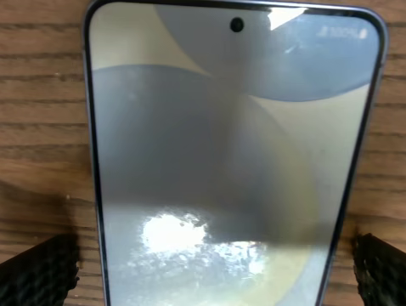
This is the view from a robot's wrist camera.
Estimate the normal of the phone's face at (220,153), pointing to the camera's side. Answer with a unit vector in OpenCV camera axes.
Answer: x=-0.01, y=0.34, z=-0.94
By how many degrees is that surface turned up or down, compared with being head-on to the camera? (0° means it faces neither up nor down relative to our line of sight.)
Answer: down by 20 deg
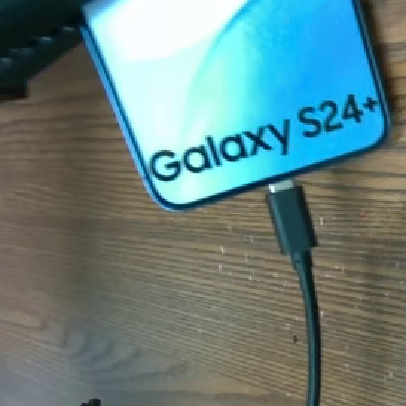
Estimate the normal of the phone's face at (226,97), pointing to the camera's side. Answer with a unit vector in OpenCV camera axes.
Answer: x=-0.15, y=0.16, z=-0.97
